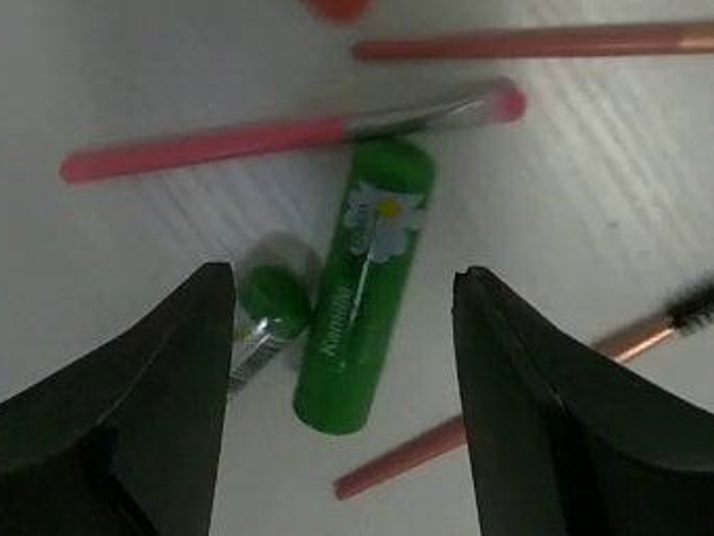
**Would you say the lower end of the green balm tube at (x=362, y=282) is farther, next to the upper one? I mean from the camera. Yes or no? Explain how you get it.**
Ends: lower (x=325, y=432); upper (x=398, y=139)
Axis, upper to lower (right, down, forward): x=-0.22, y=0.88, z=0.43
Result: Yes.

